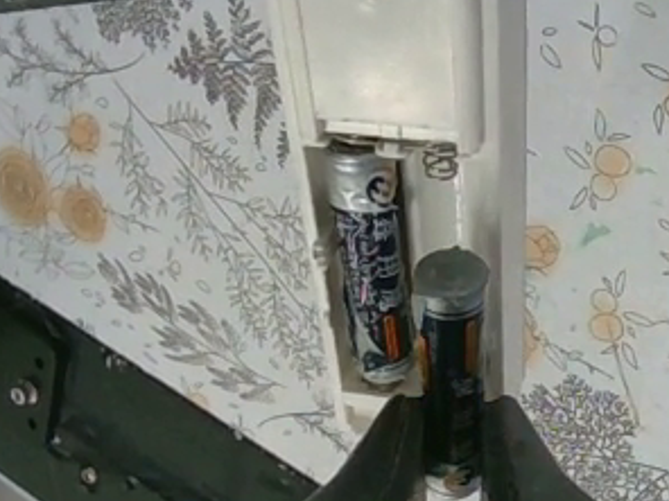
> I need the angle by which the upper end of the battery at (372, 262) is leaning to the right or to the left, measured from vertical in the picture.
5° left
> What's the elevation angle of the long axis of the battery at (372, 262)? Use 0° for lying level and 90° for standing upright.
15°
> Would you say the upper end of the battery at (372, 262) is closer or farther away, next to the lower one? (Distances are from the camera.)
closer
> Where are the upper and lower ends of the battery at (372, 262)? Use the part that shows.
(361, 138) and (384, 386)
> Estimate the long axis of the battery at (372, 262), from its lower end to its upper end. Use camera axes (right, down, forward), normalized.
x=-0.10, y=-0.82, z=-0.56
